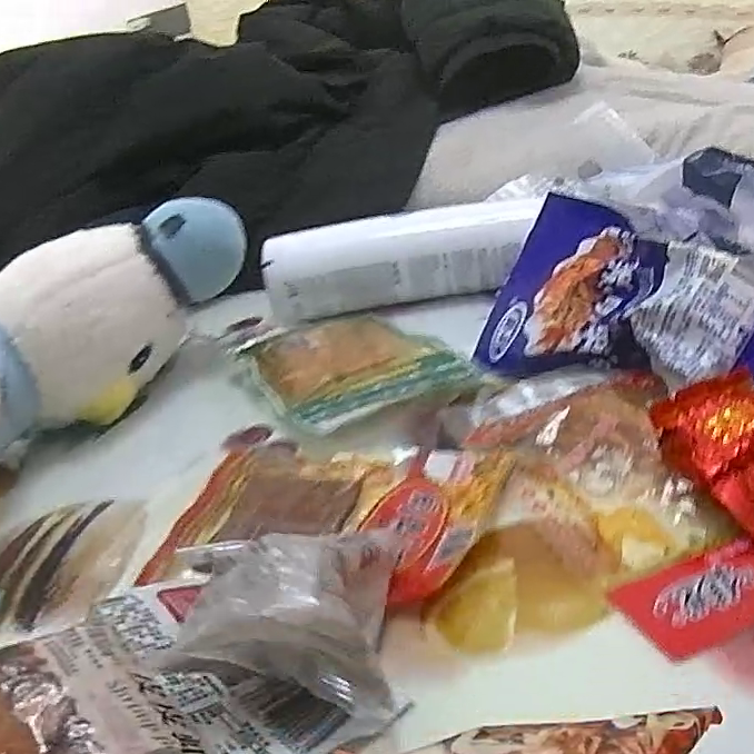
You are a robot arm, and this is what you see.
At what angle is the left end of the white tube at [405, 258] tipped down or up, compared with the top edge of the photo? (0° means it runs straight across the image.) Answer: Down by 10 degrees.
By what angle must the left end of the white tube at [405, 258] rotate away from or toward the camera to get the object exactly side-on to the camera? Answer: Turn it toward the camera by 3 degrees.
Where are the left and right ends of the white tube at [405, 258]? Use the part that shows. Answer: [264, 287] and [548, 238]
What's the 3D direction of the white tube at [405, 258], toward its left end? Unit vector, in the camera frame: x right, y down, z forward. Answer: (-0.98, 0.18, 0.10)
